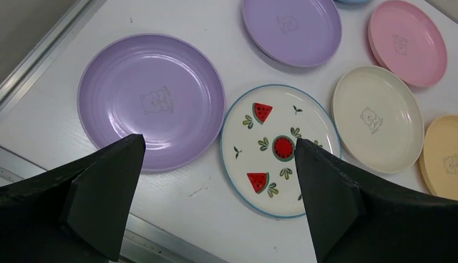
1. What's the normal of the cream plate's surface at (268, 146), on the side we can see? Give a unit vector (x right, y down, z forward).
[0.28, -0.19, -0.94]
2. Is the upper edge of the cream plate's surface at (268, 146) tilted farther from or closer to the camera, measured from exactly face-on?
Farther from the camera
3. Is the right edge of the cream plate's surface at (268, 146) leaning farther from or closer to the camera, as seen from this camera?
Farther from the camera
